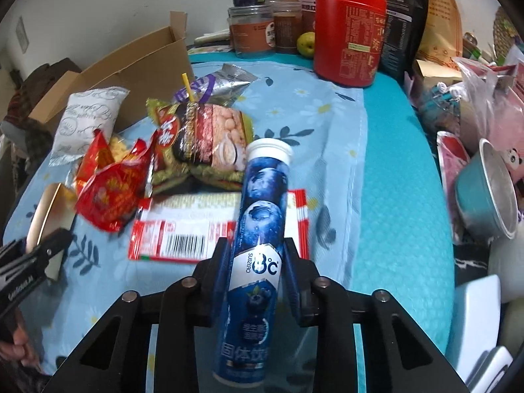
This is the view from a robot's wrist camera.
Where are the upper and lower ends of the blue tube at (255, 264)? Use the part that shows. (271, 138) and (237, 386)
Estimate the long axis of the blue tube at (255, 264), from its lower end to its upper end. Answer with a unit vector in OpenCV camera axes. (0.12, -0.86, 0.50)
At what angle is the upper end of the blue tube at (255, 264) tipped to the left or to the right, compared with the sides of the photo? right by 8 degrees
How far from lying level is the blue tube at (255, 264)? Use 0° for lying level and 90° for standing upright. 2 degrees
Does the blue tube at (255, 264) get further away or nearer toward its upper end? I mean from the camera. further away
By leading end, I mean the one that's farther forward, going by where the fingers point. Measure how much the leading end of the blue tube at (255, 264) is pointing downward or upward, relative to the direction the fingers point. up by 43 degrees
